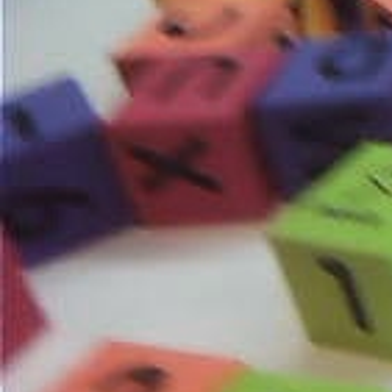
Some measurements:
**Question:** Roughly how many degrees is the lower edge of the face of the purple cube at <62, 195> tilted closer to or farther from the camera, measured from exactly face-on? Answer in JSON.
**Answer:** {"direction": "farther", "degrees": 28}

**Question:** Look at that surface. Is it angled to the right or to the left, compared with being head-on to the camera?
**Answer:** Right.

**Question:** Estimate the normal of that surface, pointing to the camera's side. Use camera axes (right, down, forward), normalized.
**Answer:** x=0.28, y=0.47, z=-0.84

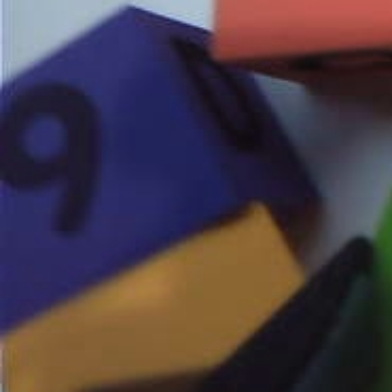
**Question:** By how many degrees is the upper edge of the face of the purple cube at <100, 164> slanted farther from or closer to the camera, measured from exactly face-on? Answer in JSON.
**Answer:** {"direction": "farther", "degrees": 3}

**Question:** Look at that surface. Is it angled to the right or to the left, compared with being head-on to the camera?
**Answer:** Left.

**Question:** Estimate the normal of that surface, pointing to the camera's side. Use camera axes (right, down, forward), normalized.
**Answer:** x=-0.43, y=-0.02, z=-0.90

